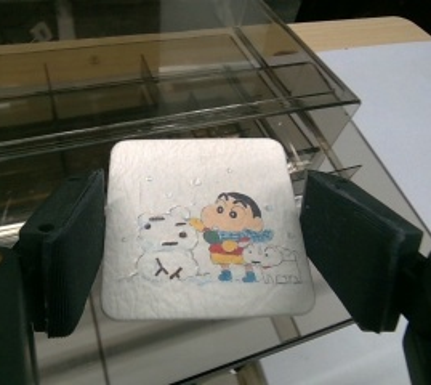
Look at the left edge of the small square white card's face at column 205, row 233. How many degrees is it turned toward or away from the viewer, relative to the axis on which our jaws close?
toward by 1 deg
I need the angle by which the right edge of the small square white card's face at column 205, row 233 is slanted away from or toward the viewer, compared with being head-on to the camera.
away by 5 deg
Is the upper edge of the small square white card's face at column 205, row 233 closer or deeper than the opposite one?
deeper
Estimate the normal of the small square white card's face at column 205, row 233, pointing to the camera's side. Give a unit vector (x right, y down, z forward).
[0.11, -0.42, -0.90]
